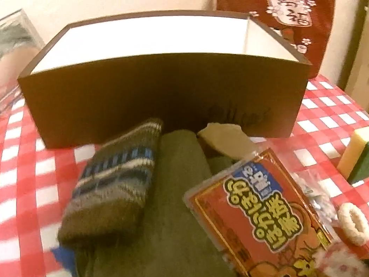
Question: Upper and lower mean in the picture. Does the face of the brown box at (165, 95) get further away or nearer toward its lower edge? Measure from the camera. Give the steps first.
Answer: Normal (right, down, forward): [0.09, 0.64, -0.76]
Result: Further away.

